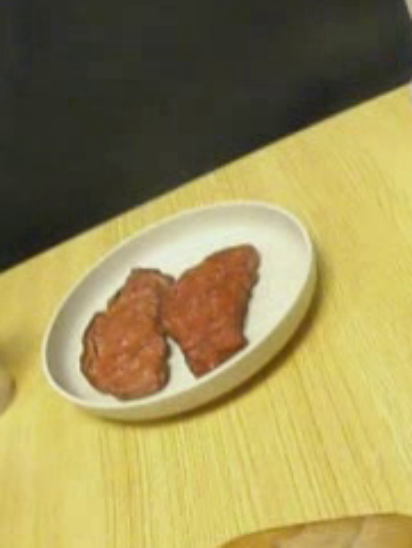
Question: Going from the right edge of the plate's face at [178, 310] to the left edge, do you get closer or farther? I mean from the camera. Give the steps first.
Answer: Normal (right, down, forward): (-0.46, -0.69, -0.56)
Result: farther

